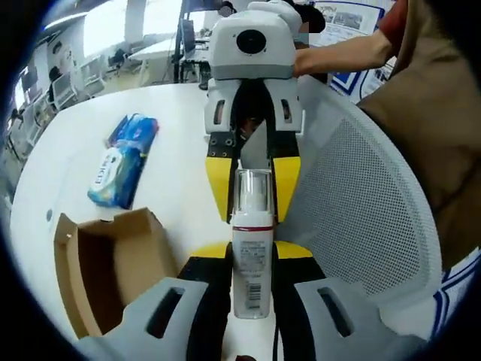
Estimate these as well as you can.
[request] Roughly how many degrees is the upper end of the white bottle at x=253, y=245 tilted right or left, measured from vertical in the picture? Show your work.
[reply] Ends: upper x=254, y=169; lower x=251, y=318
Result: 1° right.
